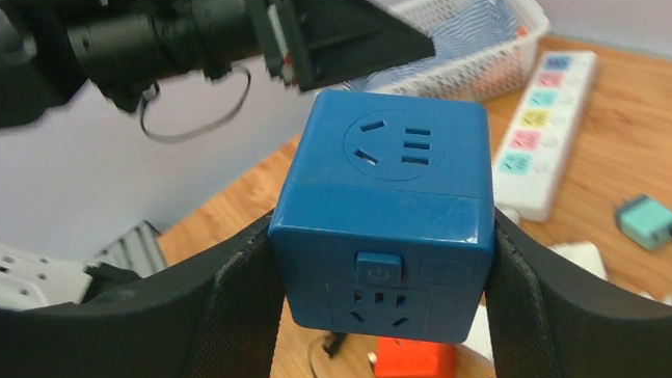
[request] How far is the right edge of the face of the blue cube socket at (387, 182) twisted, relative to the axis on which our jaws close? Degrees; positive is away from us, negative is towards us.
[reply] 3
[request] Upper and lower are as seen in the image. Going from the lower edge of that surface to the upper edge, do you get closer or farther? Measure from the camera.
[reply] Farther
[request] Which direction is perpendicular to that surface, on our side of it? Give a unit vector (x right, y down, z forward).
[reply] x=-0.06, y=-0.60, z=-0.79
